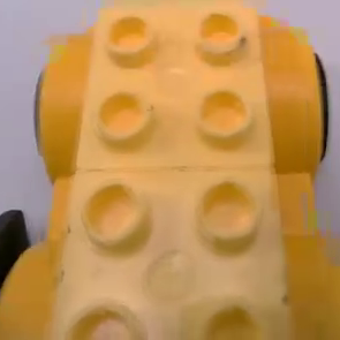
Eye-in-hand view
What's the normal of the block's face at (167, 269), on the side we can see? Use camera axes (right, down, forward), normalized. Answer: [-0.10, -0.38, -0.92]
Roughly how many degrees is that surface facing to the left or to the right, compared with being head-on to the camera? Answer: to the left by 6°
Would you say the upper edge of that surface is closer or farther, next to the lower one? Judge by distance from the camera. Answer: farther
